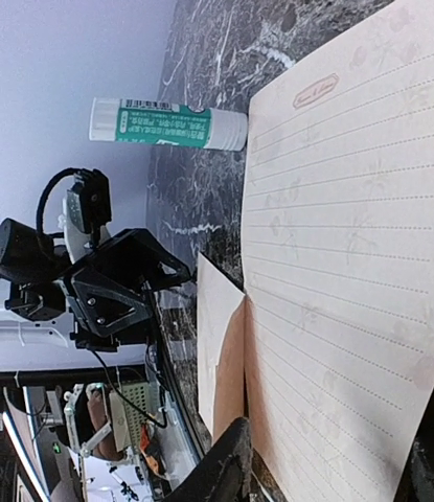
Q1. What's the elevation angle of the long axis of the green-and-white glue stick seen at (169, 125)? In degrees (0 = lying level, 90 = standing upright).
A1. 88°

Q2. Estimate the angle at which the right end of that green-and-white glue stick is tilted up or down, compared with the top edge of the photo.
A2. down by 7°

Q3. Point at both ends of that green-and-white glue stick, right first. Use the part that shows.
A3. (247, 136) and (90, 117)

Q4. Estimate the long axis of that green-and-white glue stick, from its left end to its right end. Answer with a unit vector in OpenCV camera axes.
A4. (0.96, 0.03, 0.26)

